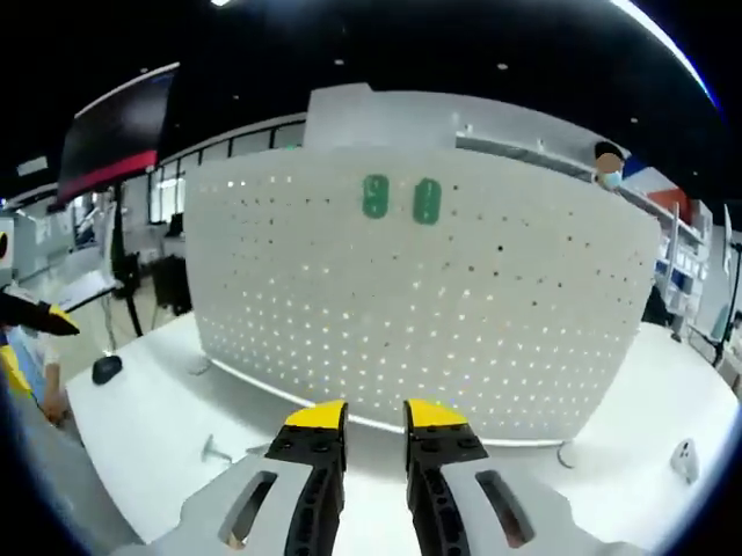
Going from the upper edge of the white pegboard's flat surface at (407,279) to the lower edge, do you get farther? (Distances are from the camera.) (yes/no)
yes
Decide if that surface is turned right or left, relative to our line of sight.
left
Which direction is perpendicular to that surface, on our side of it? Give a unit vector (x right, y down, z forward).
[-0.28, 0.26, -0.93]
